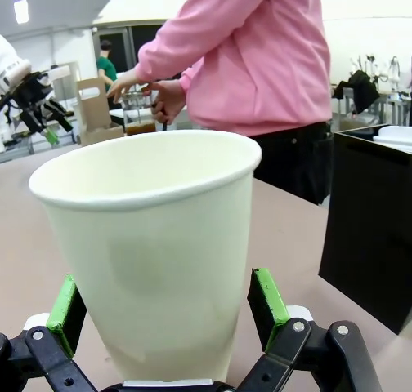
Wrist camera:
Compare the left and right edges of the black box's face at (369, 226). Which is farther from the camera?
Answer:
Left.
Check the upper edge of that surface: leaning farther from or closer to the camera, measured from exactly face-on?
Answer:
Closer.
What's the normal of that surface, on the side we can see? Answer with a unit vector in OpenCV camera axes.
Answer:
[-0.88, 0.25, -0.40]
